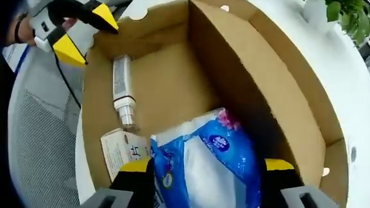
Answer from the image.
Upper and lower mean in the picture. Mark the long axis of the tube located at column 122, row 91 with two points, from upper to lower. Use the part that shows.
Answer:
column 121, row 55 and column 127, row 127
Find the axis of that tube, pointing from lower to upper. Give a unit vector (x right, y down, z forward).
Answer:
(-0.27, -0.92, 0.27)
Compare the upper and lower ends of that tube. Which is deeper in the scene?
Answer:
upper
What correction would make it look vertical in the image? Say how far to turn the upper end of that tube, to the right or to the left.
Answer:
turn it right by 5 degrees
